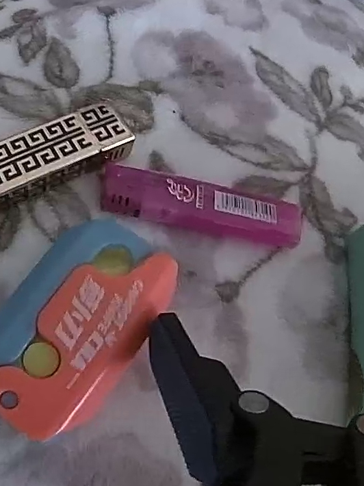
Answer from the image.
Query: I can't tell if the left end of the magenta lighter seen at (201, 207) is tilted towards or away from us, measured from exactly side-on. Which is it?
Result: Towards us.
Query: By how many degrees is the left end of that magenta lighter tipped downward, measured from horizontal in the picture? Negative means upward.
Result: -13
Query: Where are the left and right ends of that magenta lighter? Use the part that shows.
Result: (100, 184) and (301, 232)
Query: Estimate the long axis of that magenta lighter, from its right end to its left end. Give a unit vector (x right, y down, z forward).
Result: x=-0.95, y=-0.22, z=-0.20
